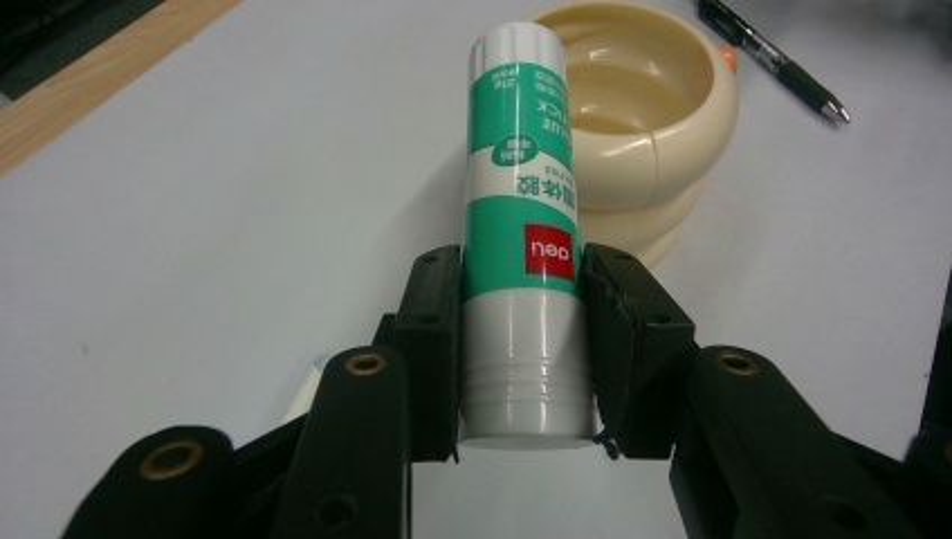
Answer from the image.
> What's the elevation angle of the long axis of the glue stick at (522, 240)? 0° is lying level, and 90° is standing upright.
9°
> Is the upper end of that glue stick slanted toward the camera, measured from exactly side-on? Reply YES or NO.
NO
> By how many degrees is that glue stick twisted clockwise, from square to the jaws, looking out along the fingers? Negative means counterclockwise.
0
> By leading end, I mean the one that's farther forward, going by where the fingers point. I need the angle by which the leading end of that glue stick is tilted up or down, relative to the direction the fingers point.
Up by 52°
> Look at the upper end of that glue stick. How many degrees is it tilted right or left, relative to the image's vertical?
Left by 2°
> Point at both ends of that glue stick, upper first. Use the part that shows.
(514, 23) and (528, 447)
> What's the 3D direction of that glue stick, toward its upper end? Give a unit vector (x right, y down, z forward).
(0.00, -0.93, 0.36)
